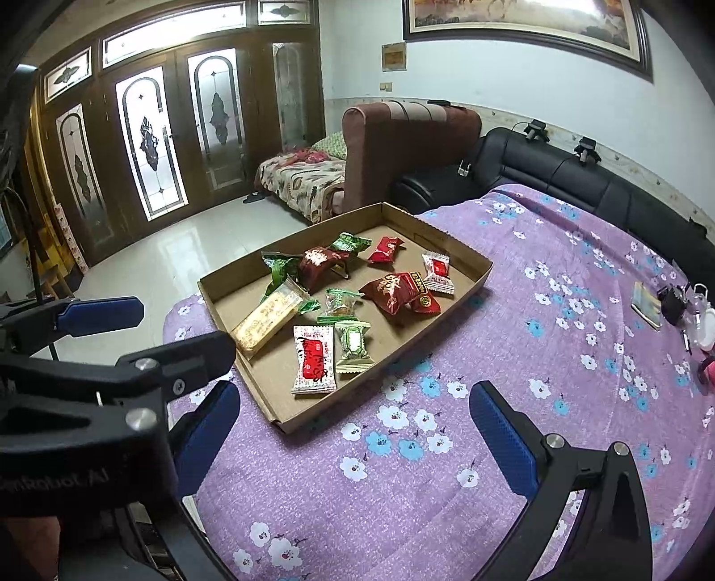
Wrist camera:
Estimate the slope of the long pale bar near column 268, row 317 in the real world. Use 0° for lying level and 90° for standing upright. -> 15 degrees
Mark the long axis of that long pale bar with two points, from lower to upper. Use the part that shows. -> column 238, row 350 and column 300, row 285
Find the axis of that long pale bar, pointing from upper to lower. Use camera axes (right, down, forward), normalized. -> x=-0.62, y=0.68, z=-0.39
